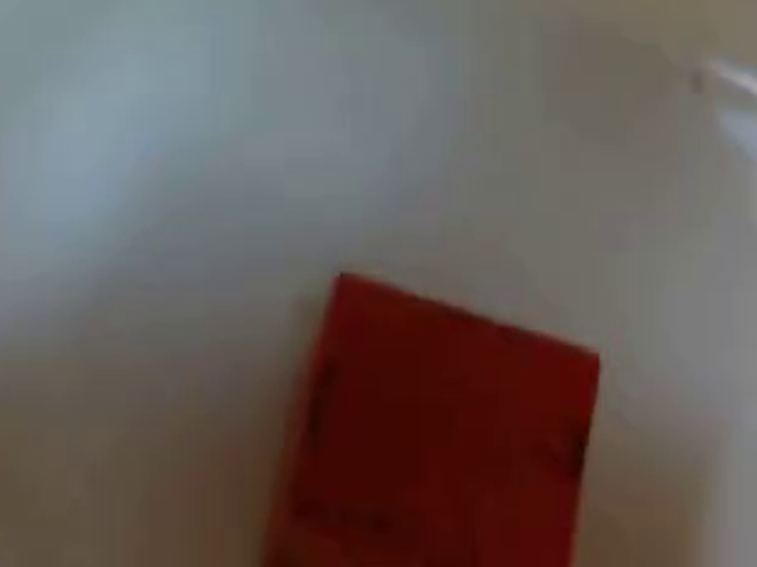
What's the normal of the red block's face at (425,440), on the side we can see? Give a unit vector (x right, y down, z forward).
(0.16, -0.41, -0.90)
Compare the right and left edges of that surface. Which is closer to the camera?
Left.
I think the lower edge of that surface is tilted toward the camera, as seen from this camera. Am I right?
Yep.
